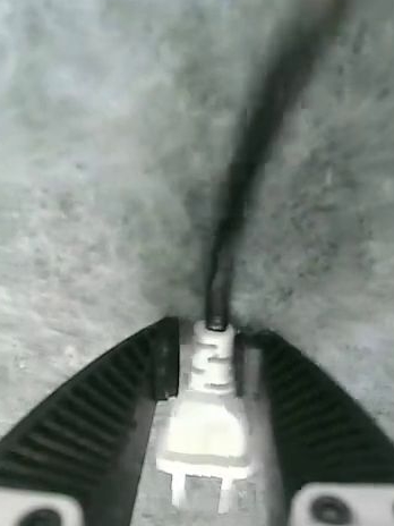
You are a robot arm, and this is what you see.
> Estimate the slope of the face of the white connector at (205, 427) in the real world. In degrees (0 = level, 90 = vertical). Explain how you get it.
Normal (right, down, forward): x=-0.09, y=0.01, z=-1.00
Up: x=-0.05, y=0.62, z=-0.78
Result: 38°.
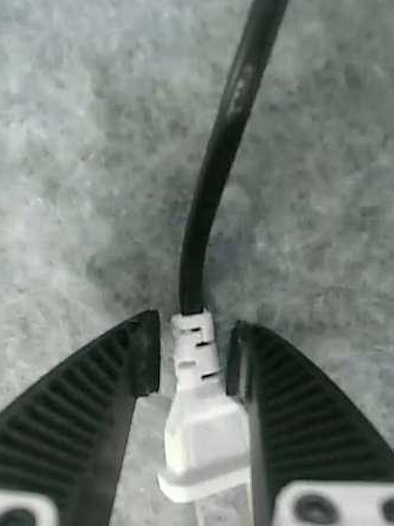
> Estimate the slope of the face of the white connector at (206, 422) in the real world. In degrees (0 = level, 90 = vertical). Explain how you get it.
Normal (right, down, forward): x=0.09, y=0.01, z=-1.00
Up: x=-0.15, y=0.28, z=-0.95
Result: 21°.
